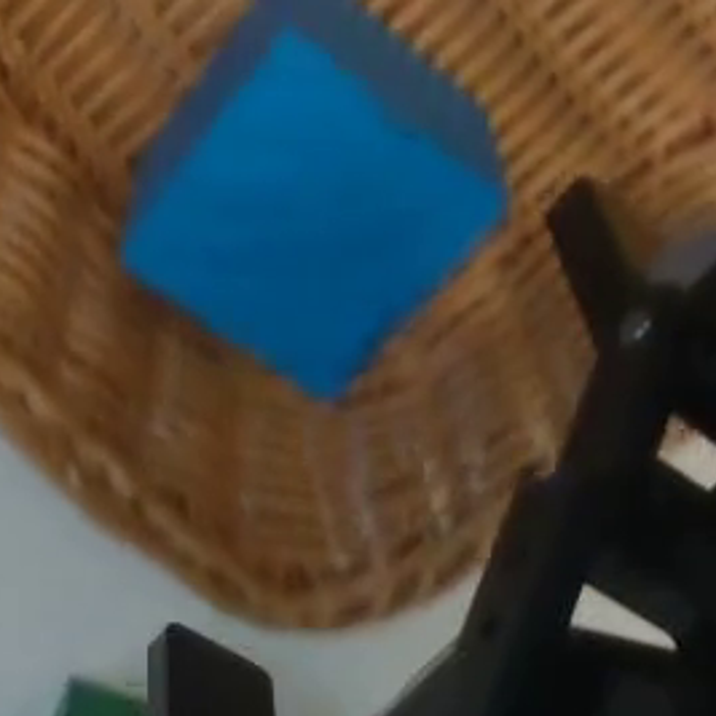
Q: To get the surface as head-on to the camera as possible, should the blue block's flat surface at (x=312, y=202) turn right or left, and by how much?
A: 0°
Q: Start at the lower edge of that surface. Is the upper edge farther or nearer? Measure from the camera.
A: Nearer
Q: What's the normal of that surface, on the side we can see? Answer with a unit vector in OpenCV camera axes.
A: x=0.03, y=0.44, z=-0.90
